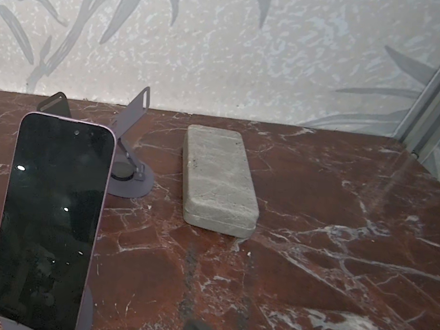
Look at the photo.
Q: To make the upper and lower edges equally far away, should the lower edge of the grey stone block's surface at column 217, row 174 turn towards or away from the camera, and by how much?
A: Turn it 54° away from the camera.
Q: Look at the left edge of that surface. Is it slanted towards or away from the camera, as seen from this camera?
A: Towards.
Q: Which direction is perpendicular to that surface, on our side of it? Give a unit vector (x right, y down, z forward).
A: x=0.28, y=-0.79, z=-0.54
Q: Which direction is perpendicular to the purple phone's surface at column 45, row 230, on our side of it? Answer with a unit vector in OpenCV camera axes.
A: x=0.22, y=0.02, z=-0.98
